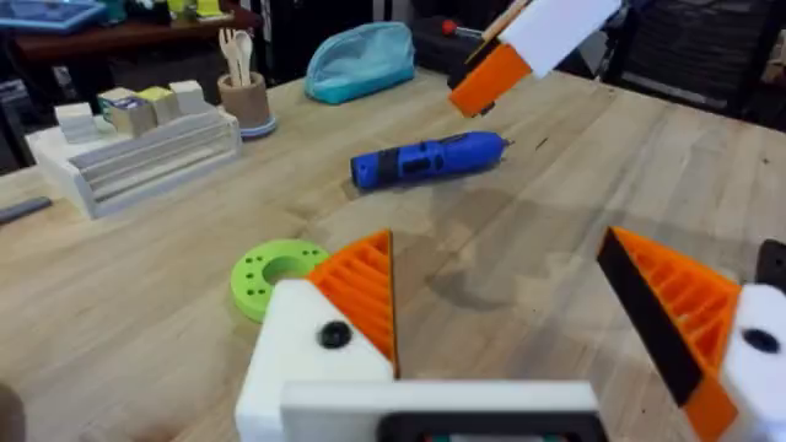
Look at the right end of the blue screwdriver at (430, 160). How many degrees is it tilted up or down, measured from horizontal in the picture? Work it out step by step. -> Ends: right (511, 144); left (351, 174)
Result: 10 deg up
